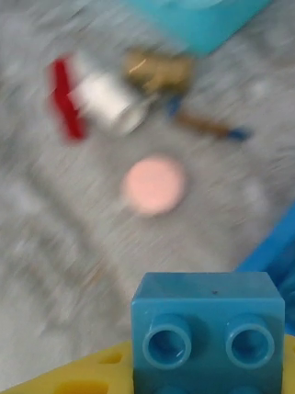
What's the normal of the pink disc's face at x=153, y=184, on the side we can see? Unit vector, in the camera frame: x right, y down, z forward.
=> x=-0.14, y=-0.30, z=-0.94
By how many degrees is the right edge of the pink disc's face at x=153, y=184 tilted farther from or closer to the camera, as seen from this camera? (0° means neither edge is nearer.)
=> Closer by 7°
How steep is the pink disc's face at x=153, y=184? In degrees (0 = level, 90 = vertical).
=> 4°
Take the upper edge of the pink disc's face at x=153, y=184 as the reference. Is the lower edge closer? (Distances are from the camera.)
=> Yes
